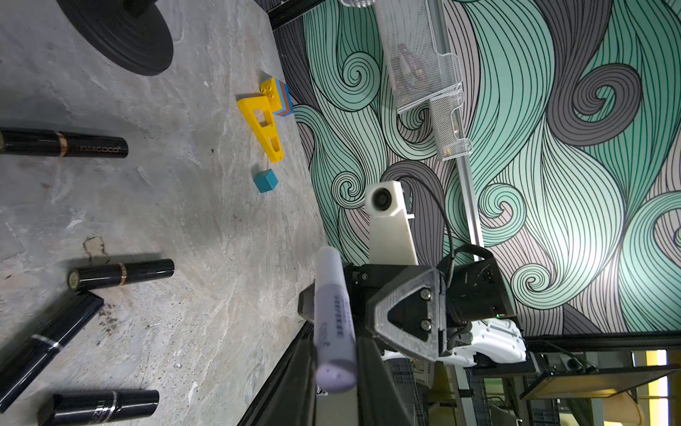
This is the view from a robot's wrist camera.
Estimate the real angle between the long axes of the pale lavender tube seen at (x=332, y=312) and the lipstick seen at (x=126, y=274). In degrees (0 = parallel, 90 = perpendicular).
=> 32 degrees
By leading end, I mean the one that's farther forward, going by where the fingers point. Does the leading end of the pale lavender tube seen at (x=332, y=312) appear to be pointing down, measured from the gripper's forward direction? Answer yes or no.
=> Yes
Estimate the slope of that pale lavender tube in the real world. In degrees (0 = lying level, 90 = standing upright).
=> 20 degrees
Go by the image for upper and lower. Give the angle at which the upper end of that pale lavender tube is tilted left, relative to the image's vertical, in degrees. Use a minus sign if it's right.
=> 5
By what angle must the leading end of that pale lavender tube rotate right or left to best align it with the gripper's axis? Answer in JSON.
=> {"turn": "right", "degrees": 4}
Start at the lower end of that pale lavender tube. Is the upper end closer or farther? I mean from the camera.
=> Farther
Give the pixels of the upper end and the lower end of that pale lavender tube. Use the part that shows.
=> (x=326, y=246) and (x=338, y=392)
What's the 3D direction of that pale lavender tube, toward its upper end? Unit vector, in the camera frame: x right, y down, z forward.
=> x=-0.09, y=-0.25, z=0.96
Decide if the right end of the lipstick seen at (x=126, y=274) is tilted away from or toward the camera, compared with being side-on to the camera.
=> Away
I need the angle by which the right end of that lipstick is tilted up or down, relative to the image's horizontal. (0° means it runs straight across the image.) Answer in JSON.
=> {"direction": "up", "degrees": 8}
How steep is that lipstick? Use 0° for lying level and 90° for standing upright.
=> 2 degrees
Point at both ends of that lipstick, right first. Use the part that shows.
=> (x=174, y=267) and (x=67, y=282)
